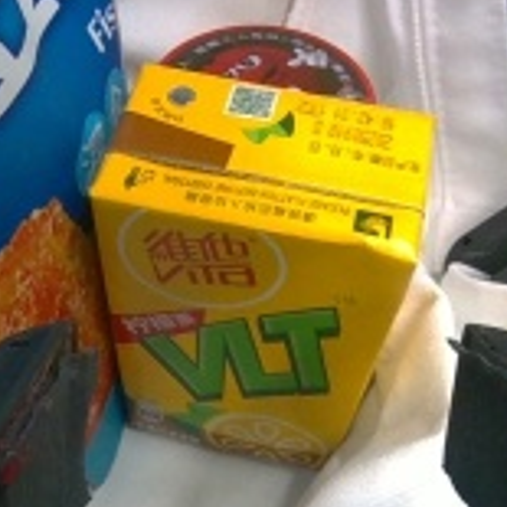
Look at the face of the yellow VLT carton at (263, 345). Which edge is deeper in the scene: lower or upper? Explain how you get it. Normal (right, down, forward): x=-0.20, y=0.74, z=-0.65
Result: Lower.
